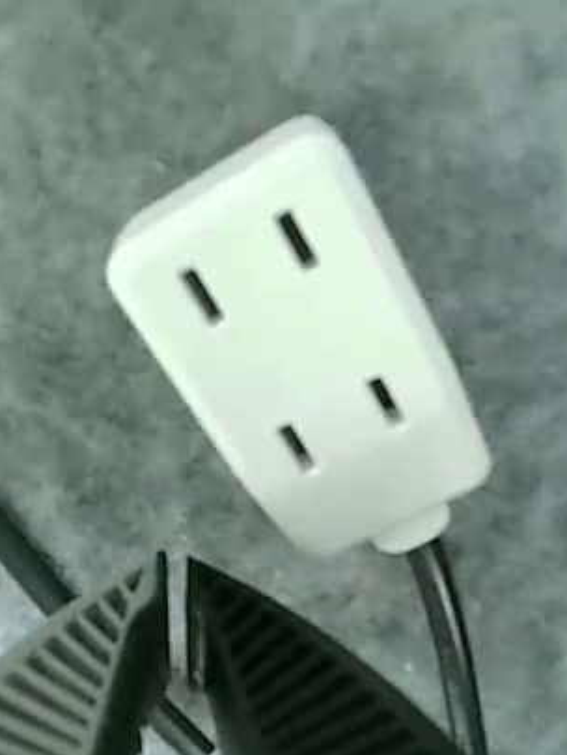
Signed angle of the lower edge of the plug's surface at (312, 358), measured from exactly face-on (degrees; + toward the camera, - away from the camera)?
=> -19
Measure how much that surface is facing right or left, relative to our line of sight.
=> 4 deg right
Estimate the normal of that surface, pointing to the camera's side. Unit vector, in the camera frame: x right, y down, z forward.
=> x=0.04, y=0.35, z=-0.94
